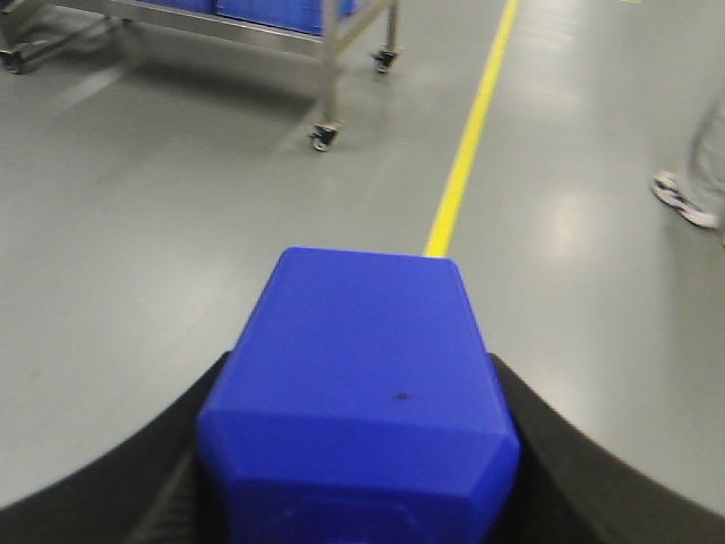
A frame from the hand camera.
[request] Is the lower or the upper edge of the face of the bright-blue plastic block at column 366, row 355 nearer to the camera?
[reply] the lower edge
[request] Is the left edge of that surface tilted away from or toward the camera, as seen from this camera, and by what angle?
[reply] 6° toward the camera
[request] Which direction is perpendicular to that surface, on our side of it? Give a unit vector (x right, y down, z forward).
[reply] x=0.06, y=-0.88, z=-0.47
